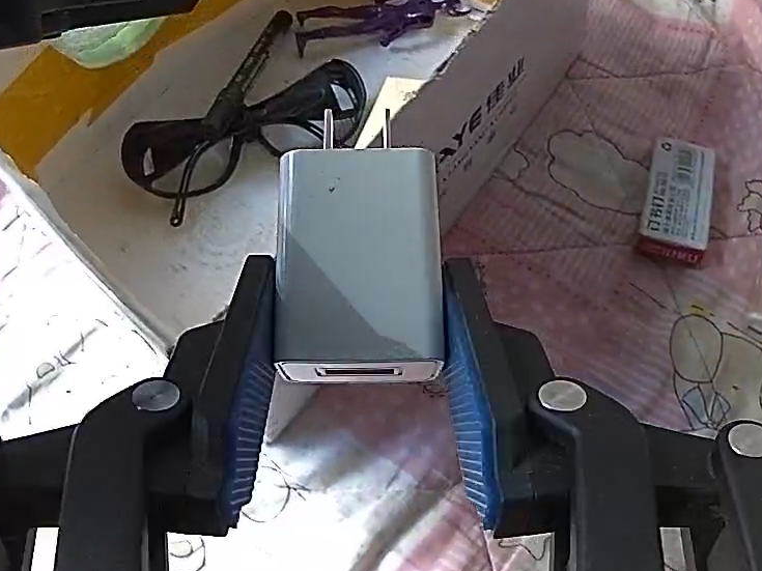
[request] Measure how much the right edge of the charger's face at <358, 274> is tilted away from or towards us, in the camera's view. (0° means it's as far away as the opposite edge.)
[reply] towards by 2°
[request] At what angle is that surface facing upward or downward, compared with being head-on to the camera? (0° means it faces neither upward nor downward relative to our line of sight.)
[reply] up by 13°
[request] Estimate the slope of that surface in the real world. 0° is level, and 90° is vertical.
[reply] 15°
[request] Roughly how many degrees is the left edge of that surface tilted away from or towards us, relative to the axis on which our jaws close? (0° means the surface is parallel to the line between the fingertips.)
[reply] away by 2°
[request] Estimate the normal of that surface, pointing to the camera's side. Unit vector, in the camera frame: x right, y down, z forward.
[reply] x=0.00, y=-0.20, z=-0.98
